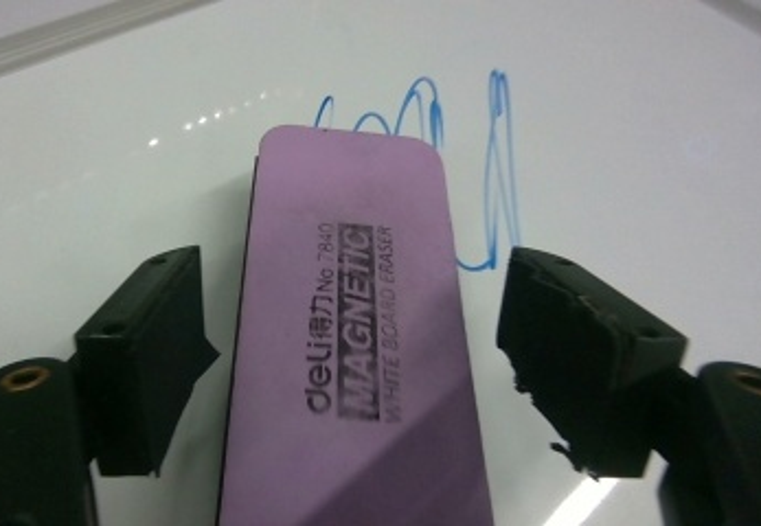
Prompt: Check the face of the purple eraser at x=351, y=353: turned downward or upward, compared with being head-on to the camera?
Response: Up.

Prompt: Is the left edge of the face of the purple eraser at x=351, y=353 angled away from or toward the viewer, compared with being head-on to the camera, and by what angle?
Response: 11° toward.

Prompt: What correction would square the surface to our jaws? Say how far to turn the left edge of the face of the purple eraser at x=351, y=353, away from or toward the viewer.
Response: Turn it 6° away from the viewer.

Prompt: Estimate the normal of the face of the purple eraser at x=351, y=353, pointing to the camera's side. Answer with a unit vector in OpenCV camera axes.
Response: (0.23, -0.50, -0.83)

